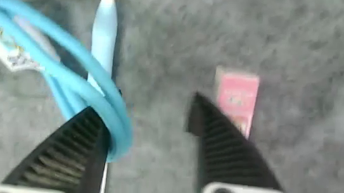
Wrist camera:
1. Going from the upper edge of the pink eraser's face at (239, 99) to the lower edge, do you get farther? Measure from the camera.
yes
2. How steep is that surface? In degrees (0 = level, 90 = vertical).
5°
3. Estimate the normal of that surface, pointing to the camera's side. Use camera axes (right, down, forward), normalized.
(-0.04, 0.33, -0.94)
